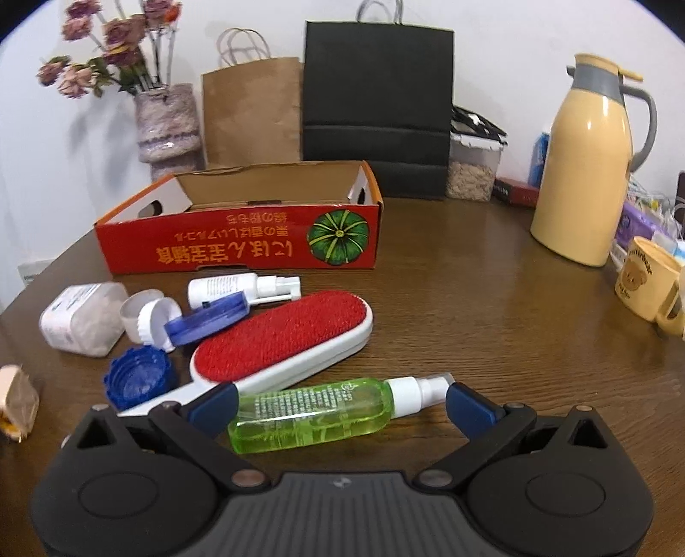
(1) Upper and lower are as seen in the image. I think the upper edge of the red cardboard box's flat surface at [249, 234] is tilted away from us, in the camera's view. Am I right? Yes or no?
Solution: no
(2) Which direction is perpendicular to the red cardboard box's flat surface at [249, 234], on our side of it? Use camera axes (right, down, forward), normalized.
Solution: (0.01, 0.56, -0.83)
